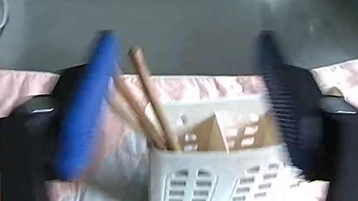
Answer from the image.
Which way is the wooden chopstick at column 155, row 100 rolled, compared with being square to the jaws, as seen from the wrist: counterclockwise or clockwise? CCW
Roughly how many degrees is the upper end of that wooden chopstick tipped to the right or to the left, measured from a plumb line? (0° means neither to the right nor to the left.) Left by 18°
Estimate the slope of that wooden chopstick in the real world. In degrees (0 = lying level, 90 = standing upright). 72°
